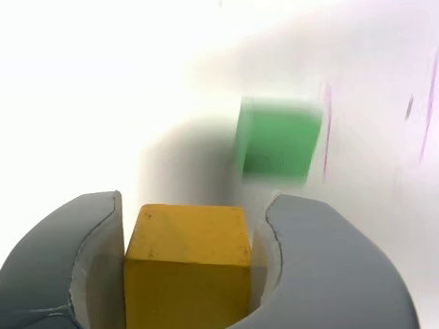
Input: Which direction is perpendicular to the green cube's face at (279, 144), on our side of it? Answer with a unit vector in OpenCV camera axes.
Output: (0.10, 0.28, -0.95)
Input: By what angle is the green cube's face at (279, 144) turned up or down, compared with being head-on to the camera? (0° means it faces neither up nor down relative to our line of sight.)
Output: 14° down
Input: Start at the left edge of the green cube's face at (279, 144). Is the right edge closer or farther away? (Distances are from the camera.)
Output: farther away
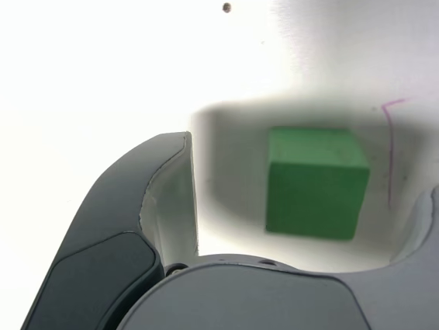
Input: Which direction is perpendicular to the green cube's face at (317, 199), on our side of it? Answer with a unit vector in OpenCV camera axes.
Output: (-0.17, 0.42, -0.89)
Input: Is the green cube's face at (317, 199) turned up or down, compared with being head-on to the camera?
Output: down
